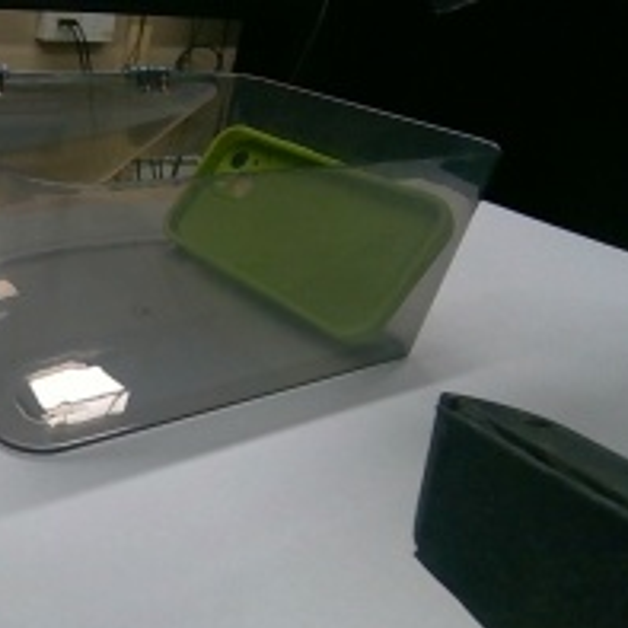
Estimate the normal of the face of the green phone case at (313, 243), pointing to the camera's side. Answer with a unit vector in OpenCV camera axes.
x=0.71, y=0.45, z=-0.54
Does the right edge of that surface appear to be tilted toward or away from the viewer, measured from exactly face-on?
away from the viewer
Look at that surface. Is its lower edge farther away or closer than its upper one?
farther away
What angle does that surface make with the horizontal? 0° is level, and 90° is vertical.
89 degrees
